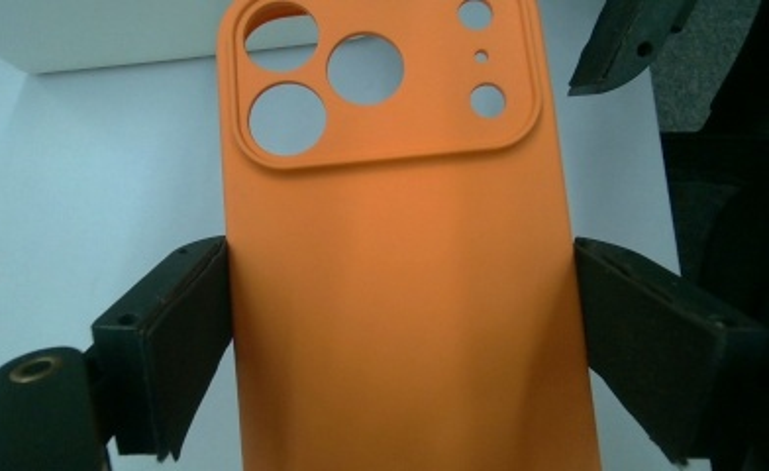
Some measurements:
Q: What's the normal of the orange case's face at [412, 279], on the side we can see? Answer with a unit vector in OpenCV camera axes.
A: (0.05, -0.09, -1.00)
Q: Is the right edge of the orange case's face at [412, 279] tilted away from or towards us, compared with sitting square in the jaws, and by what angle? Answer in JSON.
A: {"direction": "towards", "degrees": 1}
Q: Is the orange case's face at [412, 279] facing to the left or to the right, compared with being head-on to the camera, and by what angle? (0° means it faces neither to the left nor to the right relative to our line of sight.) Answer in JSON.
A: {"direction": "right", "degrees": 7}
